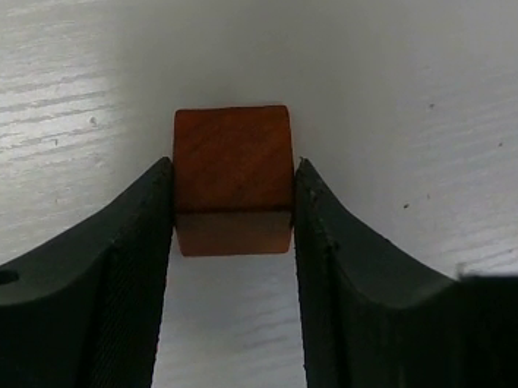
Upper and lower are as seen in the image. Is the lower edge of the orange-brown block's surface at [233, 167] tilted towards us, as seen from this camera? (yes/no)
yes
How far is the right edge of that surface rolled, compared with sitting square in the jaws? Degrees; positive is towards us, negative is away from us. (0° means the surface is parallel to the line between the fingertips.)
-1
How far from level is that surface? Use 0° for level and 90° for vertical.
29°
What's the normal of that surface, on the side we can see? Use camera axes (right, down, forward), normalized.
x=0.02, y=-0.18, z=-0.98
